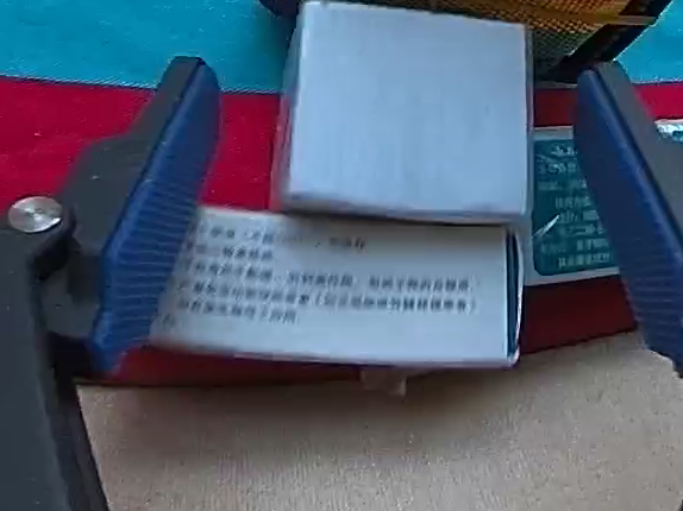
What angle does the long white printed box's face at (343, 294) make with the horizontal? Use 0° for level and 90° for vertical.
4°.
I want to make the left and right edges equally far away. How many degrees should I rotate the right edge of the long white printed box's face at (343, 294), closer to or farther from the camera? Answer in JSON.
{"turn": "closer", "degrees": 6}
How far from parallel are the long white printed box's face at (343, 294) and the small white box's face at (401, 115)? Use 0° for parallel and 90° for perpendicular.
2°.
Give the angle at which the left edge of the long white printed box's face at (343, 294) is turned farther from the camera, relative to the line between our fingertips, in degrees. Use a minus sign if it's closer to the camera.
-9
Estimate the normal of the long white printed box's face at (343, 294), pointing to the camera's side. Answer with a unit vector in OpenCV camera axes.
[0.11, -0.04, -0.99]
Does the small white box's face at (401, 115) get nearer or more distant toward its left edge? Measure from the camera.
Nearer.
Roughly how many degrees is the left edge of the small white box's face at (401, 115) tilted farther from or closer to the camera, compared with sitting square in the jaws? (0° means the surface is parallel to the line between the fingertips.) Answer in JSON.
{"direction": "closer", "degrees": 11}
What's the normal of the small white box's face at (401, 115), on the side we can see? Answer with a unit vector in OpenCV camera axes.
[0.14, -0.02, -0.99]
